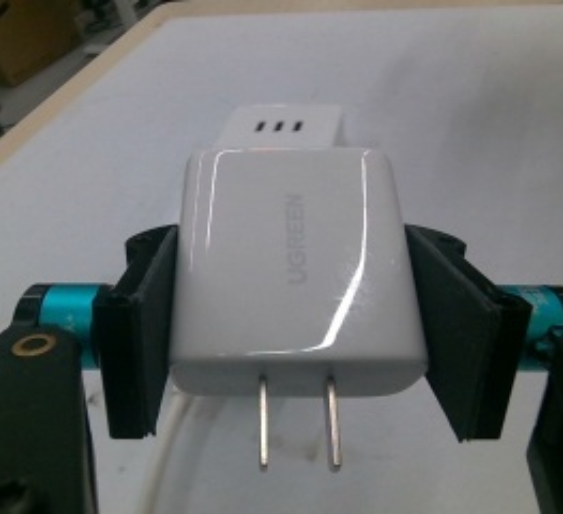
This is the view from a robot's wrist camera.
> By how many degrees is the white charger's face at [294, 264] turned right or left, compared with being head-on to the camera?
right by 4°
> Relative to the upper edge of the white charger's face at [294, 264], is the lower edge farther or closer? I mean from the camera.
closer
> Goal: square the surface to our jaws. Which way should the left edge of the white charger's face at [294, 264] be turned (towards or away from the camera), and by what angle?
turn it towards the camera by 1°
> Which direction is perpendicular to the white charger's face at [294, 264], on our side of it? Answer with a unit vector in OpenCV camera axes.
[0.04, -0.50, -0.87]
